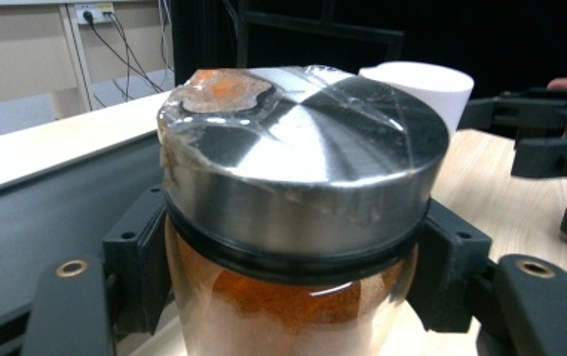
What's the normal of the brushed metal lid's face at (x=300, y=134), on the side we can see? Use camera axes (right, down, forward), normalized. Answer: (0.08, -0.77, -0.63)
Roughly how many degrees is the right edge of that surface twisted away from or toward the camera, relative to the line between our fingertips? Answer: 1° away
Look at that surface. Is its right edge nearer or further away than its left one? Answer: further away
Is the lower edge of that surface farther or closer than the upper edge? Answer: closer
